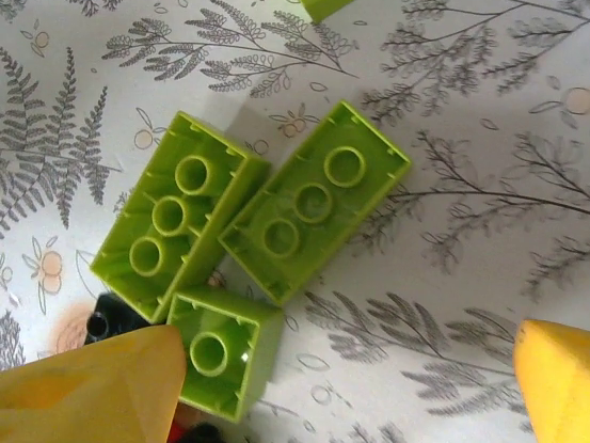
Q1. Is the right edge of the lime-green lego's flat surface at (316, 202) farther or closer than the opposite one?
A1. Closer

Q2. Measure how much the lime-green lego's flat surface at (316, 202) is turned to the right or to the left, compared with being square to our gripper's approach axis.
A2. To the left by 16 degrees

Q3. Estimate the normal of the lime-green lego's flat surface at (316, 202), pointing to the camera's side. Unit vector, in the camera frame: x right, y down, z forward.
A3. x=-0.35, y=0.01, z=-0.94

